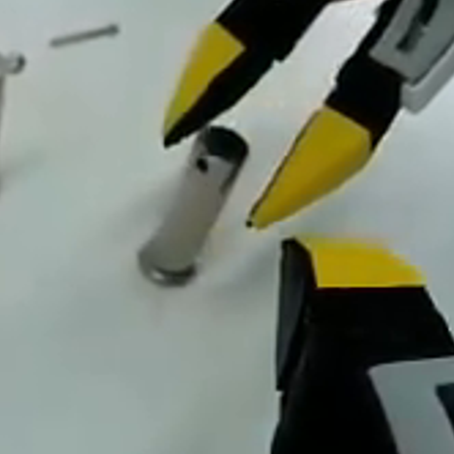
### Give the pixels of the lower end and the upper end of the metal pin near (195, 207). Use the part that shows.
(158, 283) and (227, 129)

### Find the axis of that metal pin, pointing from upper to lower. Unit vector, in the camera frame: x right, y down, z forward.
[-0.33, 0.66, 0.67]

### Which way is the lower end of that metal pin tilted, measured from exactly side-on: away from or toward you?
away from me

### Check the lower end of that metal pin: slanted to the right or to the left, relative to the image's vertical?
to the left

